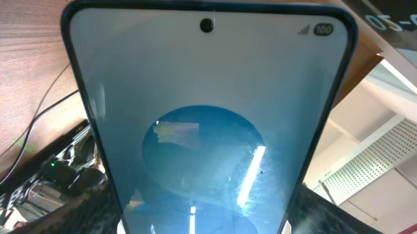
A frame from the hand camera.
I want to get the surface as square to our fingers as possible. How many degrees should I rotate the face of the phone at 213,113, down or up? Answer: Turn it 4 degrees up.
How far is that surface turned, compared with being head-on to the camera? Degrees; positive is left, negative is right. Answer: 2
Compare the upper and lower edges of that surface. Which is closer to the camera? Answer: Upper.
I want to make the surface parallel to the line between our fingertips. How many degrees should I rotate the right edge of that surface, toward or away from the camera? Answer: Turn it 3 degrees away from the camera.
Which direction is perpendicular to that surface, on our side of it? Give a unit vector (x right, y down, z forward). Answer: x=-0.06, y=0.49, z=-0.87
